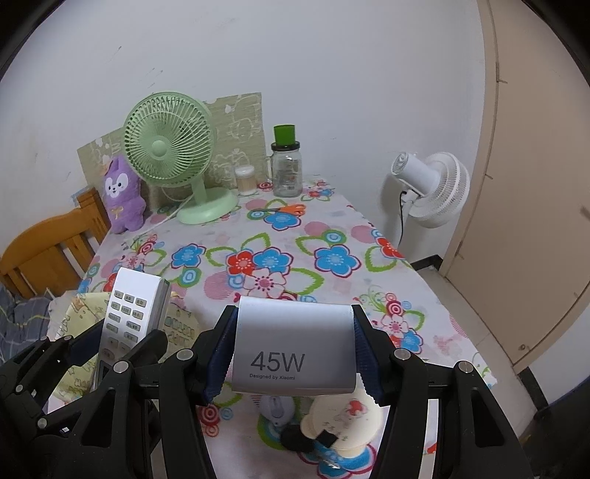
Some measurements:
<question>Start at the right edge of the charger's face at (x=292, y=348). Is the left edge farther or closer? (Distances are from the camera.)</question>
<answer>closer</answer>
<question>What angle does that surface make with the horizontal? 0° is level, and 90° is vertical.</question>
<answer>24°</answer>
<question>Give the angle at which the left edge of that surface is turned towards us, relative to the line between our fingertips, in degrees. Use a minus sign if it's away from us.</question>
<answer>11</answer>
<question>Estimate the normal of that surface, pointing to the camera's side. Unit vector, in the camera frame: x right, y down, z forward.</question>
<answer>(0.20, -0.54, -0.82)</answer>
